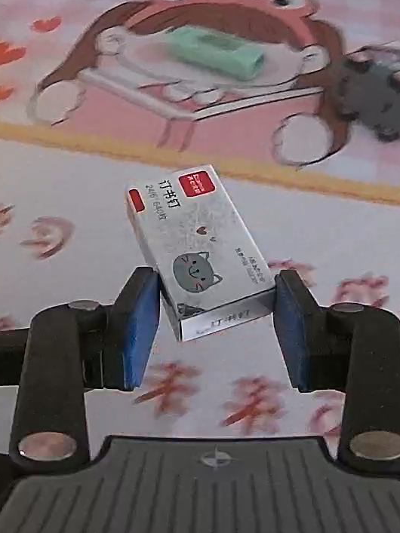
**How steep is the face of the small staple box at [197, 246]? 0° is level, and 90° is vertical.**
2°

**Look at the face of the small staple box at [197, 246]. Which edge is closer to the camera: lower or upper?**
lower

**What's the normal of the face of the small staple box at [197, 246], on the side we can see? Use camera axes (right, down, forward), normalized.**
[-0.06, -0.57, -0.82]

